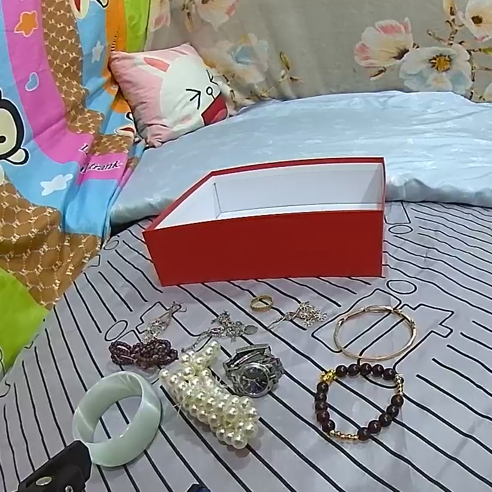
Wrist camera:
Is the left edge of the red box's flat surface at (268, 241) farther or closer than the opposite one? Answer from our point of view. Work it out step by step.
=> Normal (right, down, forward): x=-0.28, y=0.49, z=-0.82
Result: Farther.
